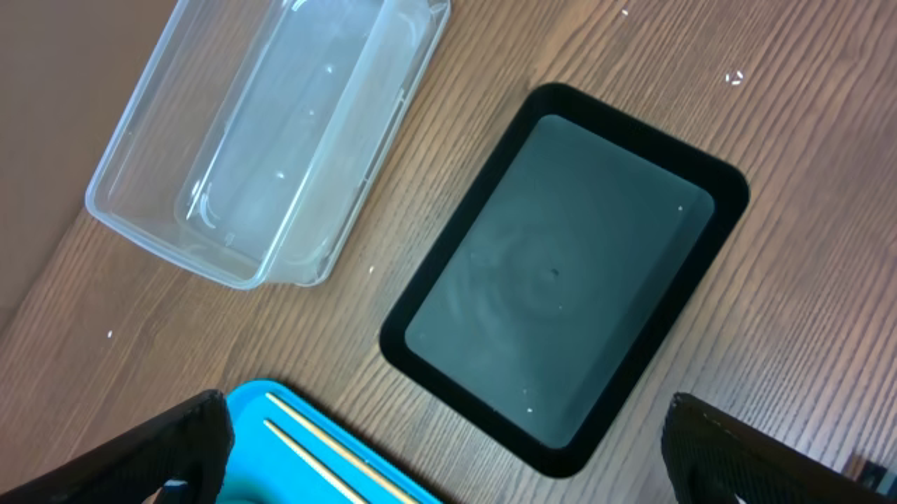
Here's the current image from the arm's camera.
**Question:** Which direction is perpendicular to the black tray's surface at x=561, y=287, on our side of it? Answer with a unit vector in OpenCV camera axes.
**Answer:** [-0.20, -0.13, -0.97]

